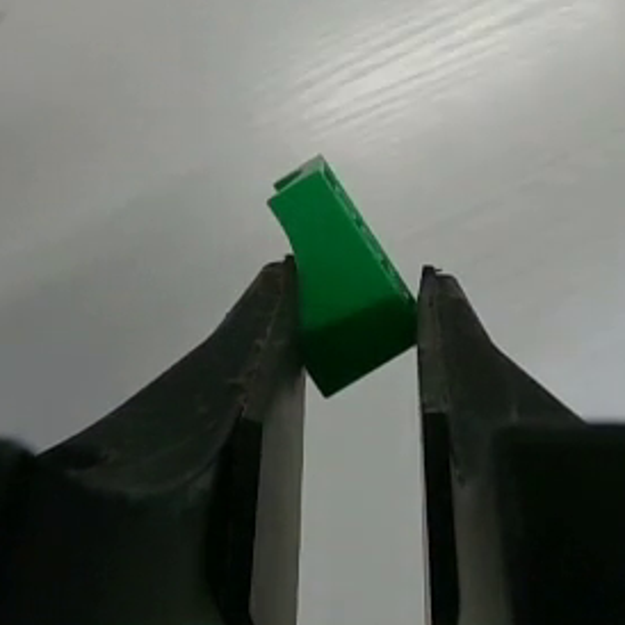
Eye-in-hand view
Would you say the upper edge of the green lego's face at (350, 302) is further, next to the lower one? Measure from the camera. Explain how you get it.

Normal (right, down, forward): x=-0.01, y=0.26, z=-0.97
Result: nope

